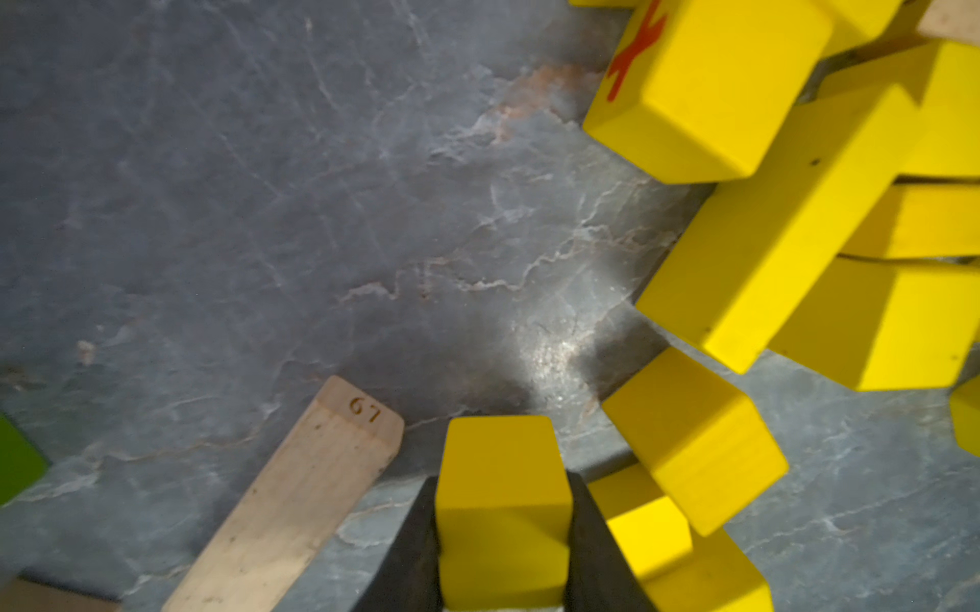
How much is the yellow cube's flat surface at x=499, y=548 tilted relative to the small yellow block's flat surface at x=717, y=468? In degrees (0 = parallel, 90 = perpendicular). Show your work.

Normal (right, down, forward): (0.05, 0.26, -0.96)
Other normal: (0.09, 0.26, -0.96)
Result: 2°

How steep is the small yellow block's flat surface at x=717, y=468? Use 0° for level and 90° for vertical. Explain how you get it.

Normal (right, down, forward): (0.09, 0.26, -0.96)
Up: (0.13, 0.29, -0.95)
Result: 3°

